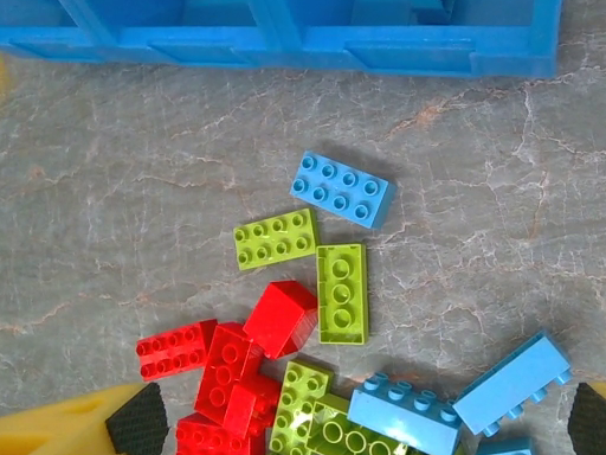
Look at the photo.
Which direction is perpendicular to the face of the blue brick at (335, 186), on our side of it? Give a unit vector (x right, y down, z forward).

(-0.48, -0.09, -0.87)

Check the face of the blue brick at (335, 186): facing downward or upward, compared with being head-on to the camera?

upward

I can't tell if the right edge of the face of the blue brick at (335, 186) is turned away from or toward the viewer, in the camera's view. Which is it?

toward the viewer

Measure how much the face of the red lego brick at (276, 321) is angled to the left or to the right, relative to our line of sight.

31° to the left

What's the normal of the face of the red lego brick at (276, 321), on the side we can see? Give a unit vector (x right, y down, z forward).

(-0.47, -0.07, -0.88)

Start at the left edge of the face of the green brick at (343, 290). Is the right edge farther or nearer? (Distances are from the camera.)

nearer

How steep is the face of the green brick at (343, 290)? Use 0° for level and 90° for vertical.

2°

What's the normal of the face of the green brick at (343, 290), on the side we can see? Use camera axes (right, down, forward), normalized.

(-0.47, -0.09, -0.88)

